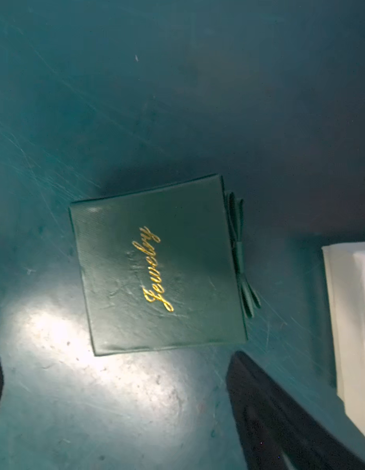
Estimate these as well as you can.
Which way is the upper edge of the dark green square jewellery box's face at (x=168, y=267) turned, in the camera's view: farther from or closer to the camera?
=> closer
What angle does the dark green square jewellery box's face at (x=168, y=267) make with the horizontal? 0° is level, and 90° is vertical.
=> 2 deg
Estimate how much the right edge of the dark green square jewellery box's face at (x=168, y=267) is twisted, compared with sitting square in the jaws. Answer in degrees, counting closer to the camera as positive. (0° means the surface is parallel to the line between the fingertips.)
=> 11
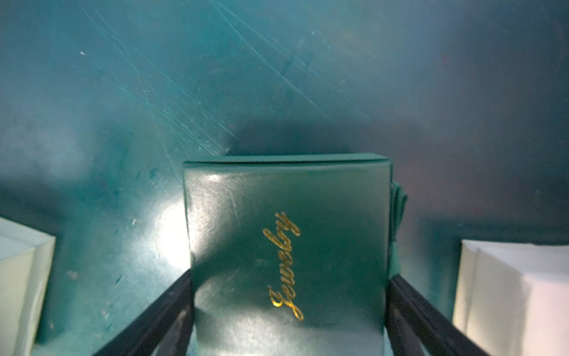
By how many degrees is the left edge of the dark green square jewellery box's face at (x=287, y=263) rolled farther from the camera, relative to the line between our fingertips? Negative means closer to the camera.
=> 2
